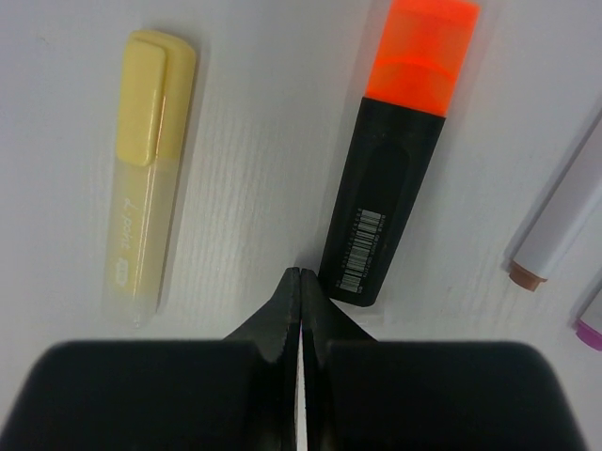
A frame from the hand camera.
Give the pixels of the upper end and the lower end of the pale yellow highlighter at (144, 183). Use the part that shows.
(161, 32) and (129, 326)
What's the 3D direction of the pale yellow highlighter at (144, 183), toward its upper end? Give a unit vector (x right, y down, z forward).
x=0.25, y=-0.91, z=-0.33
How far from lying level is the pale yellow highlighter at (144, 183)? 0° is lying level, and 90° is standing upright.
1°
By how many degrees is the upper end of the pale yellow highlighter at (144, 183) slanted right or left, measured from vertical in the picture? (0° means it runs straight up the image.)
6° right
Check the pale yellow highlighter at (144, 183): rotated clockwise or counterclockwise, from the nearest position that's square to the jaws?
clockwise
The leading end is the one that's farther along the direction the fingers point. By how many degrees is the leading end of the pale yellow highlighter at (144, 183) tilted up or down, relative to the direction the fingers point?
61° up
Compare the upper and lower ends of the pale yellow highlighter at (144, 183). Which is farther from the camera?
lower
